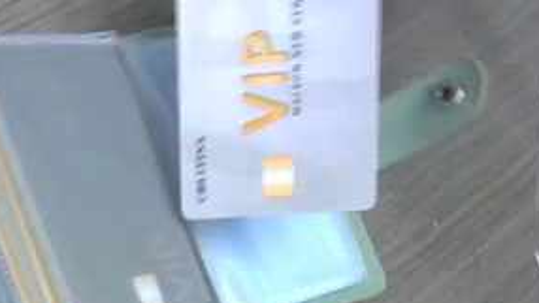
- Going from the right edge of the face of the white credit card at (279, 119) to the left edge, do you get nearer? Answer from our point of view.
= yes
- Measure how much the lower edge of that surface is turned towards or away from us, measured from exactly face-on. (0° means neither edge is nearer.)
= towards us by 4°
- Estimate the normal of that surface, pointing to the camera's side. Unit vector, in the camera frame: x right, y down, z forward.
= (0.19, -0.04, -0.98)
